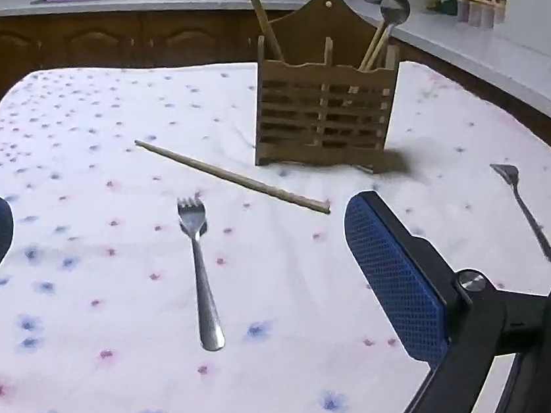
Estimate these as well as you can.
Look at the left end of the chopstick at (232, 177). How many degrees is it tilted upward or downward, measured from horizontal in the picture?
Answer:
Upward by 20 degrees.
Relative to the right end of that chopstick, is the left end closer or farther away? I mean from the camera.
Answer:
Farther away.
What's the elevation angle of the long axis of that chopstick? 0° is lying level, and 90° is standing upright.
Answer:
1 degree.
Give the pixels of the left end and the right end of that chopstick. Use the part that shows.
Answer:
(134, 141) and (330, 210)
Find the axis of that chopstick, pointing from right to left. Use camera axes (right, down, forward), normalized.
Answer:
x=-0.89, y=-0.33, z=0.33
